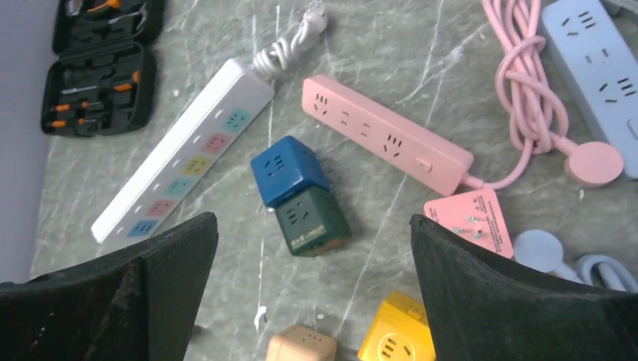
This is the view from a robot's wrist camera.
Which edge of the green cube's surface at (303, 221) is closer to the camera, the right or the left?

Right

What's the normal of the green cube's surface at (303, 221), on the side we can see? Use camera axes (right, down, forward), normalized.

x=-0.44, y=-0.22, z=-0.87

